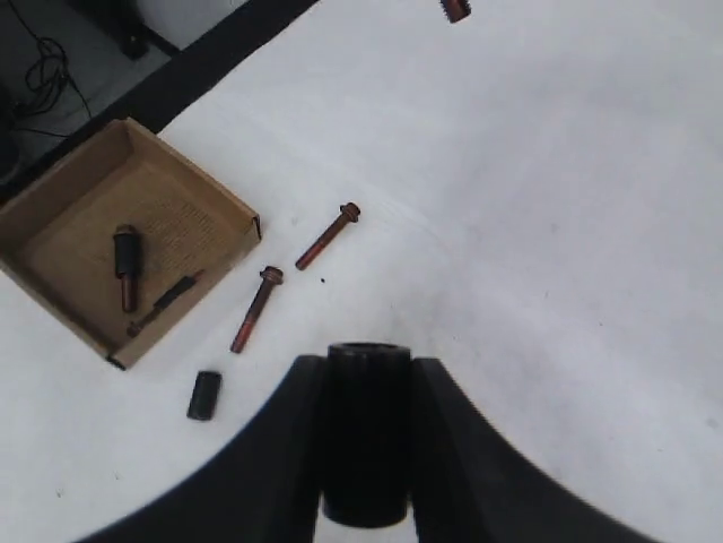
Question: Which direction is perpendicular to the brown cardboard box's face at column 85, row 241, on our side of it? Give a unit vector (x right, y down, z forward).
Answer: (0.04, -0.39, -0.92)

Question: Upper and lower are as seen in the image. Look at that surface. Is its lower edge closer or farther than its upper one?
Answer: Closer

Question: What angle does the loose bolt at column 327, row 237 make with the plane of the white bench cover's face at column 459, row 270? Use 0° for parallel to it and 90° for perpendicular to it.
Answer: 6°

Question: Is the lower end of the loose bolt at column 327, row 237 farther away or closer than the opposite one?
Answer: Closer

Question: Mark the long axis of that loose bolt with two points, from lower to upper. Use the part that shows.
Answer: column 297, row 268 and column 356, row 205

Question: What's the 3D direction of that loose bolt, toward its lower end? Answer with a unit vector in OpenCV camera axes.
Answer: (-0.65, 0.73, -0.21)

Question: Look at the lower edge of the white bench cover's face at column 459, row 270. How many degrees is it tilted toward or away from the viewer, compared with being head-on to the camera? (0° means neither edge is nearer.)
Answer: Toward by 24°

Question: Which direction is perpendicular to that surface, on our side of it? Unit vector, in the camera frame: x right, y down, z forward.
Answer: (0.03, -0.39, -0.92)

